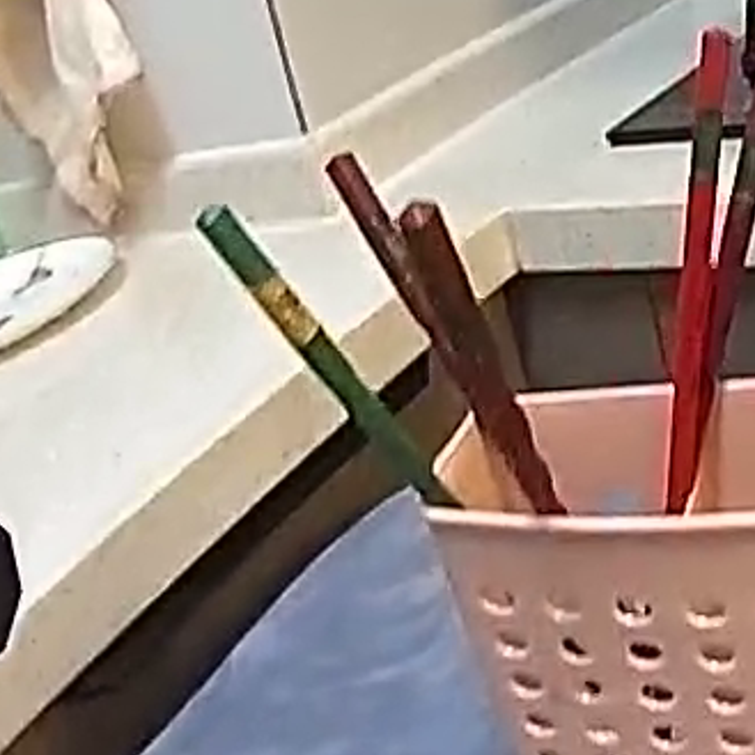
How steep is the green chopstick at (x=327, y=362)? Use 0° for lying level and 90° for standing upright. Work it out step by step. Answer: Ends: lower (x=452, y=512); upper (x=205, y=209)
Axis, upper to lower (right, down, forward): x=0.55, y=0.68, z=0.49
Up: x=-0.28, y=-0.88, z=-0.38
Result: 70 deg
